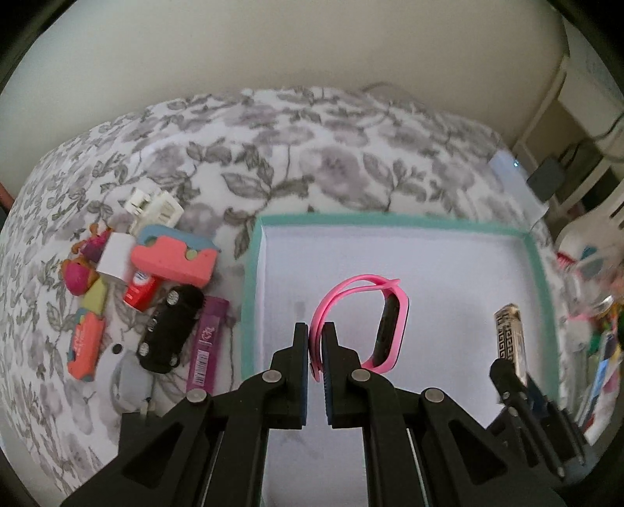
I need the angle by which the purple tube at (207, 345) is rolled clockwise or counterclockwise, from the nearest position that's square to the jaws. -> Clockwise by 10 deg
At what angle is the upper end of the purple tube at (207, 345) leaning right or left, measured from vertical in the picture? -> Right by 11 deg
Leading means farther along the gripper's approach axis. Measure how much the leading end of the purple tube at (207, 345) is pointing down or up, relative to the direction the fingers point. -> Up by 53 deg
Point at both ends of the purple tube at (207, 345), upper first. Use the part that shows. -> (217, 297) and (199, 394)
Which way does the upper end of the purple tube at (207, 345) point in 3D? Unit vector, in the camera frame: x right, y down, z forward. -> [0.13, -0.89, 0.43]
